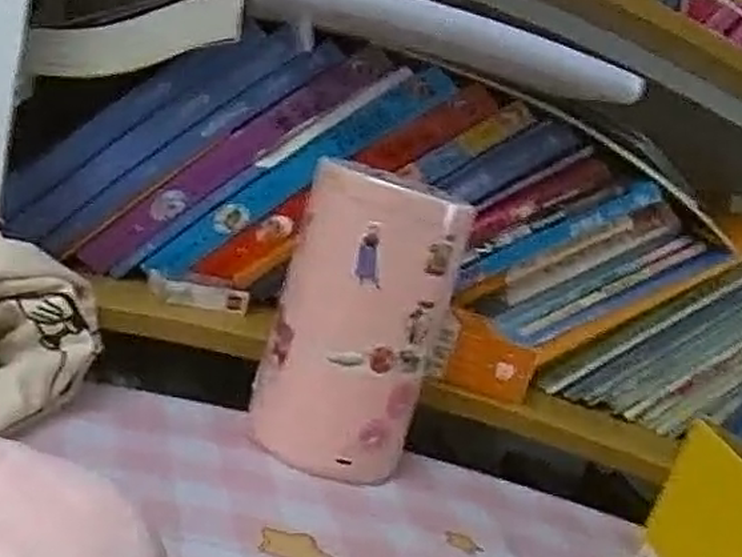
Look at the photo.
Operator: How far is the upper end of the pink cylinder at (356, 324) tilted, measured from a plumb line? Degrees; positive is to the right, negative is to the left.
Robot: 0
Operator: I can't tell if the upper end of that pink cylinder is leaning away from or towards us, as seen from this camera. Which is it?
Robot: towards
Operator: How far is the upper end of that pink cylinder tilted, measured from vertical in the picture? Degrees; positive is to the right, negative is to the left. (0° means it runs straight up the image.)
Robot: 17
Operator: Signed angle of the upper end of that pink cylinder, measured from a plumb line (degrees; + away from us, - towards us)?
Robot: 2
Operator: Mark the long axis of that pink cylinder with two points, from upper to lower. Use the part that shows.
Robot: (399, 176) and (311, 472)
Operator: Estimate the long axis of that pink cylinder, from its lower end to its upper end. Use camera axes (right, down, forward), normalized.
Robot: (0.29, -0.94, -0.16)
